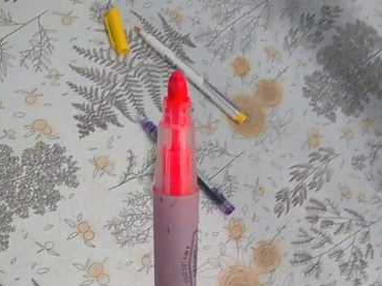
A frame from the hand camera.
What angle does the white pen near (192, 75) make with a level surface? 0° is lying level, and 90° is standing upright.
0°
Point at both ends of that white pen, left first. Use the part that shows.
(136, 27) and (244, 121)
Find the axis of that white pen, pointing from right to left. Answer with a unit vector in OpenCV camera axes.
x=-0.76, y=-0.64, z=0.06
